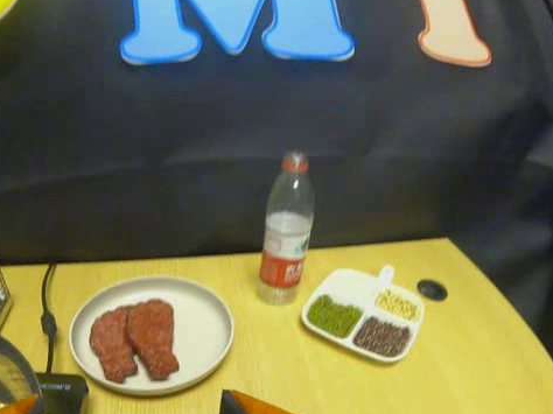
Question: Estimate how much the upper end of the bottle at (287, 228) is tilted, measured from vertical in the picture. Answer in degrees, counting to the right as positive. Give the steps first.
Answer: Ends: upper (294, 151); lower (274, 304)
Result: 7

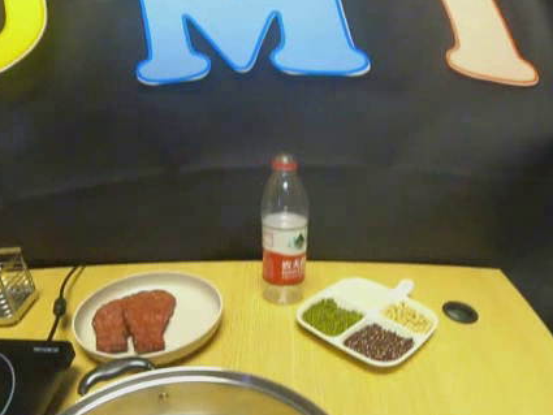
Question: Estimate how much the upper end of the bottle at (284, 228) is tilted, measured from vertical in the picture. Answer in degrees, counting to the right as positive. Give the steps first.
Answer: Ends: upper (283, 153); lower (280, 303)
Result: 1

